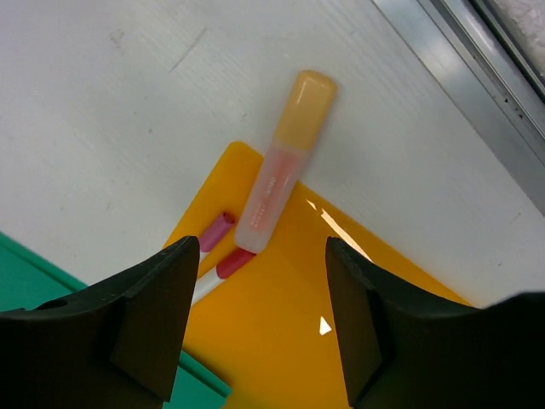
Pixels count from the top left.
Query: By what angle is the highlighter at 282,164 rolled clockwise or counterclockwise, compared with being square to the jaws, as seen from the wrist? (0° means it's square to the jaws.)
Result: CW by 25 deg
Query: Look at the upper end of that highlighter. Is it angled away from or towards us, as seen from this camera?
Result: towards
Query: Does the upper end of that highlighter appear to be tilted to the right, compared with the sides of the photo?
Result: yes
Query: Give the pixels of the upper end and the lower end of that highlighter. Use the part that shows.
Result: 321,74 and 244,249
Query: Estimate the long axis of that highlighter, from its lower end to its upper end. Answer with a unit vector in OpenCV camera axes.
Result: [0.38, -0.84, -0.39]
